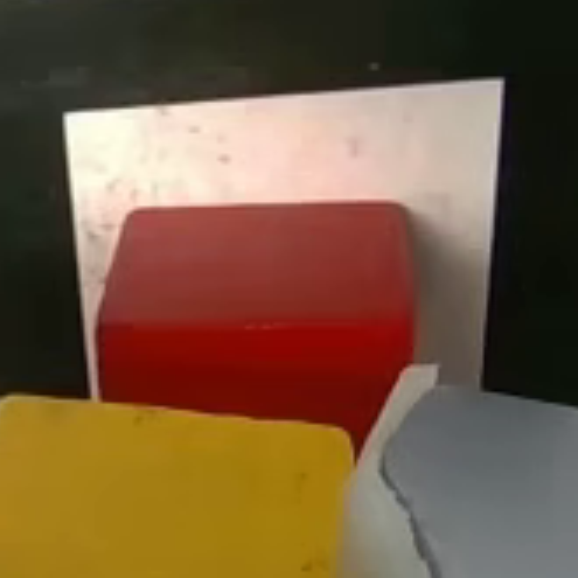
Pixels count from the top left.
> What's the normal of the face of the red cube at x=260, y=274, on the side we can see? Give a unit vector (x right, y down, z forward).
[0.00, -0.89, -0.45]
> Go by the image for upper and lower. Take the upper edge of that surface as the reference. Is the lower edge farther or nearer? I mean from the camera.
Nearer.
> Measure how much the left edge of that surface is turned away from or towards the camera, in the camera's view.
1° away from the camera.
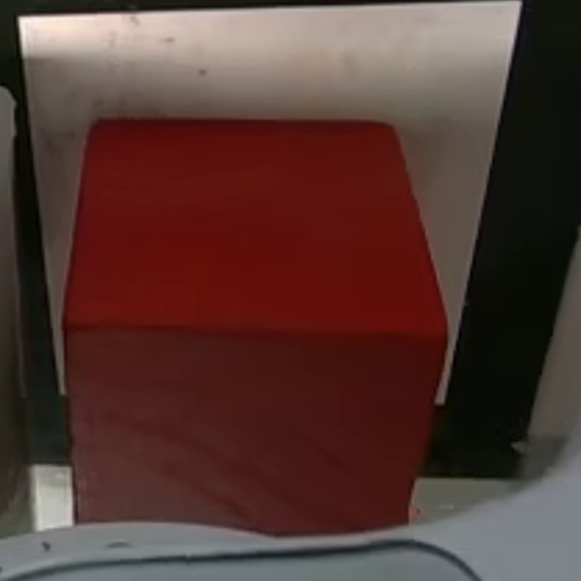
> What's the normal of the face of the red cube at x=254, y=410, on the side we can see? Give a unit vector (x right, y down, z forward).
[0.05, 0.61, -0.79]
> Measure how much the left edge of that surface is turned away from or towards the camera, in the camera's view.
1° towards the camera.
